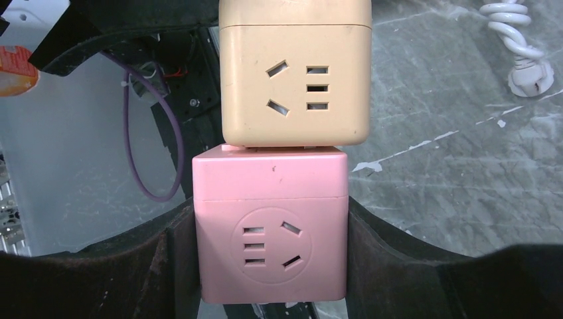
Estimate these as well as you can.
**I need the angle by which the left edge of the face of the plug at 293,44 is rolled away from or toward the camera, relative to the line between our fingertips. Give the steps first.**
Normal (right, down, forward): [0.02, 0.14, -0.99]
Line between the fingertips: [1.00, 0.00, -0.02]
Result: 2° toward the camera

